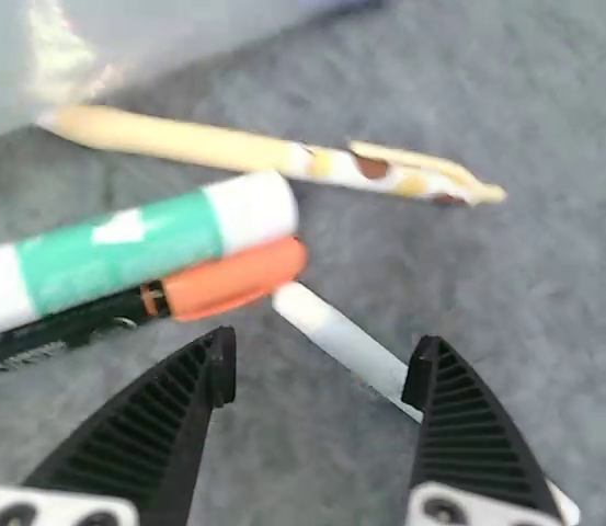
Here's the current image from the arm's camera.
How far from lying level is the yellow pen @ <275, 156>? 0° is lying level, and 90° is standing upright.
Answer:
2 deg
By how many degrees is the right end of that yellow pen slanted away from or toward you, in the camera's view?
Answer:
18 deg away
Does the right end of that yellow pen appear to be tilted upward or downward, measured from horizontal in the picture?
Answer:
down
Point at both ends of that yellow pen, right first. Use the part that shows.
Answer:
<507, 190> and <37, 120>
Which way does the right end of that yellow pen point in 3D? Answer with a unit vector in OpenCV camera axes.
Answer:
x=0.94, y=0.09, z=0.33
